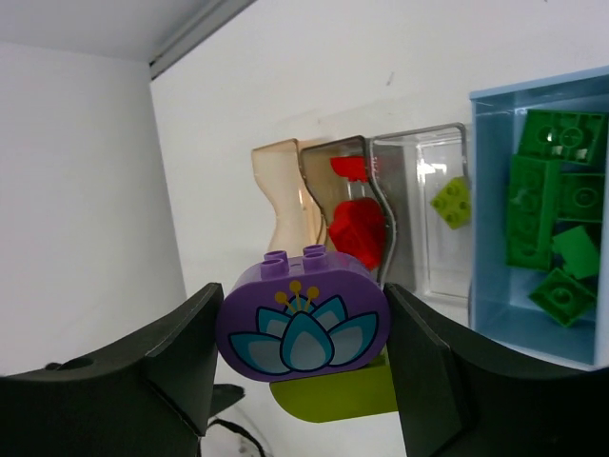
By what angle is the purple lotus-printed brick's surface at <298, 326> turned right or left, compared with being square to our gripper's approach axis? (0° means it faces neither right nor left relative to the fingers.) 0 degrees
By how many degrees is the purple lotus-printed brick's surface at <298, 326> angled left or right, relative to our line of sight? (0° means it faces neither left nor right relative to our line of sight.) 1 degree left
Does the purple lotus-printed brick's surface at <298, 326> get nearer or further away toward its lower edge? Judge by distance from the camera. further away
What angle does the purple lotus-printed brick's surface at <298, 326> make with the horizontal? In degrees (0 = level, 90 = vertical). 46 degrees
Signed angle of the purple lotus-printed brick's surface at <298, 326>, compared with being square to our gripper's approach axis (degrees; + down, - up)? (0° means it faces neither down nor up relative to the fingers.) -38
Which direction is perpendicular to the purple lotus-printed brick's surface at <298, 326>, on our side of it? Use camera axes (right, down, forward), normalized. [-0.01, 0.18, -0.98]
